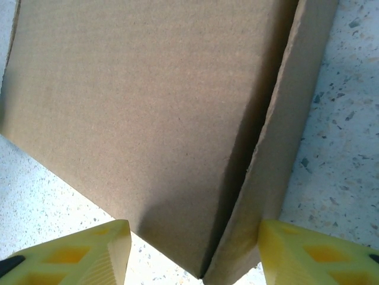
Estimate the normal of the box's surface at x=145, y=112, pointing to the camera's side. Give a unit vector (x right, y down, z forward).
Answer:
x=-0.60, y=-0.10, z=-0.80
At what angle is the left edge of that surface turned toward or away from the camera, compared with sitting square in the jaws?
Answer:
36° away
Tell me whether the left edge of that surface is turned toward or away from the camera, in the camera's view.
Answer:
Away
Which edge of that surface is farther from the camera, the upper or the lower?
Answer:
Upper
